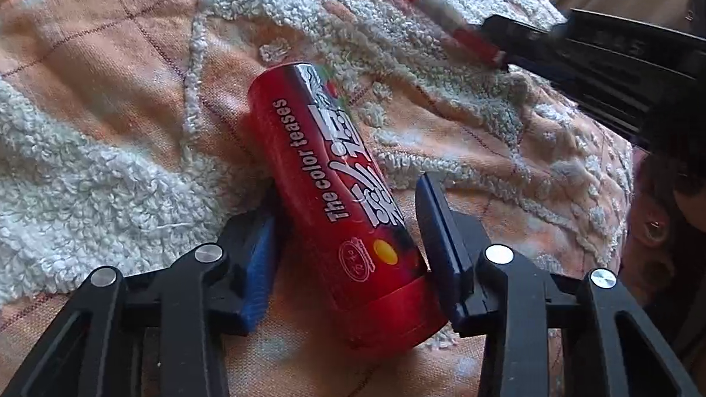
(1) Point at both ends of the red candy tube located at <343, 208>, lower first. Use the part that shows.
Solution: <413, 348> and <278, 64>
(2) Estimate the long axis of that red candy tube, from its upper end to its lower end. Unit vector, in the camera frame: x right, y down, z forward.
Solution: x=0.42, y=0.89, z=-0.18
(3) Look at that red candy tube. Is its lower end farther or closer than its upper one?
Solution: closer
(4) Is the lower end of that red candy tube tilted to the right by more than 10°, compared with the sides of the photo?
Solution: yes
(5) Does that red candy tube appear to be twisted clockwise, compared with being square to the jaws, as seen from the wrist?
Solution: no
